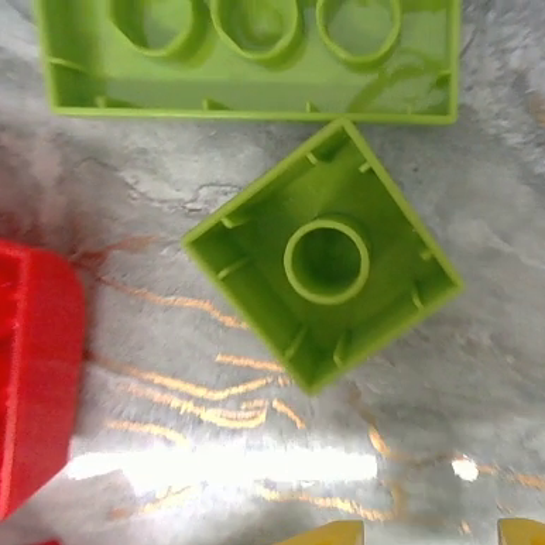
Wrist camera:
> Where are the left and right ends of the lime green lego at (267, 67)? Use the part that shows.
(41, 70) and (459, 65)
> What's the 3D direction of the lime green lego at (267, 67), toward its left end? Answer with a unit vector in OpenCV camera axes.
[-0.98, 0.04, 0.22]
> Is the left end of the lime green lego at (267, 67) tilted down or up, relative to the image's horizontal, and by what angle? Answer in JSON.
{"direction": "down", "degrees": 1}
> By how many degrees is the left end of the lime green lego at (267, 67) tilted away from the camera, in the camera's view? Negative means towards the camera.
12
